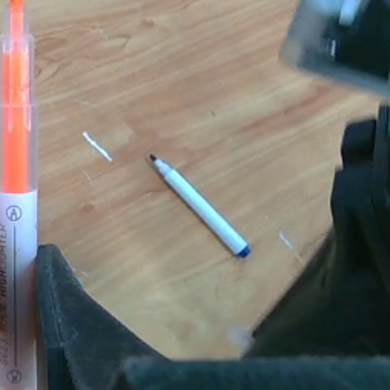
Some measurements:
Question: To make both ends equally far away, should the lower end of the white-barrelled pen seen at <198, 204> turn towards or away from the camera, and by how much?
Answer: turn it 1° towards the camera

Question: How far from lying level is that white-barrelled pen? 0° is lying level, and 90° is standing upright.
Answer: 1°

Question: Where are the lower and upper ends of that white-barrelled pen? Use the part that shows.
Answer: <247, 255> and <151, 155>

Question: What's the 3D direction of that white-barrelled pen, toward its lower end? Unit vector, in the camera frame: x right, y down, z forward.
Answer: (0.68, 0.73, 0.00)

